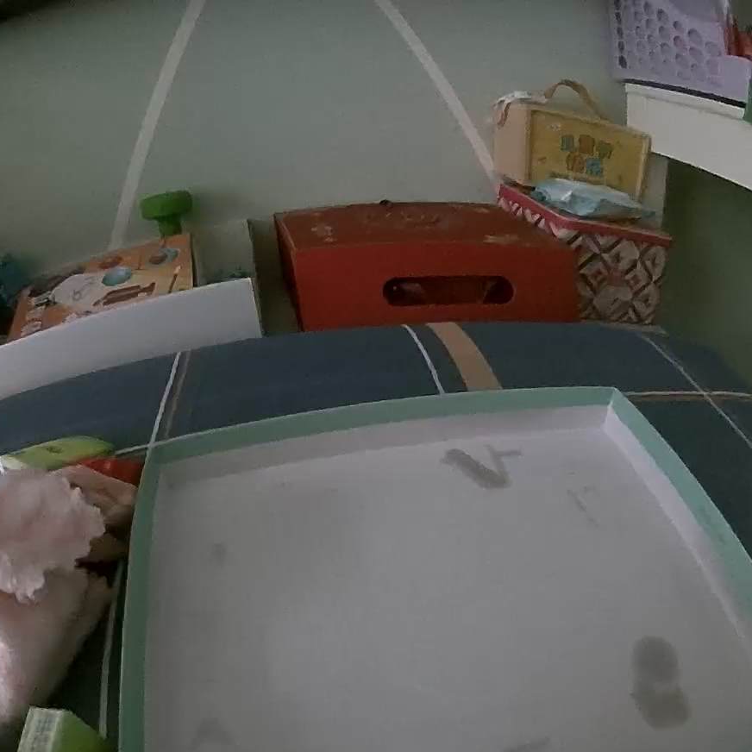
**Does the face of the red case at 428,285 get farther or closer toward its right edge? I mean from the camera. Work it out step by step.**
Normal (right, down, forward): x=0.21, y=0.13, z=-0.97
Result: farther

